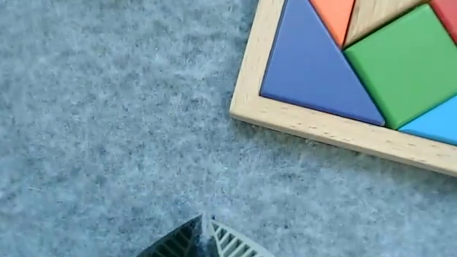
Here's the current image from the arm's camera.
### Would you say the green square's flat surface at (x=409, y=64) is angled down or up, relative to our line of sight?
Up

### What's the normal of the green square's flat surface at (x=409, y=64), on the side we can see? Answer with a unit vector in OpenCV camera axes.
x=-0.03, y=-0.21, z=-0.98

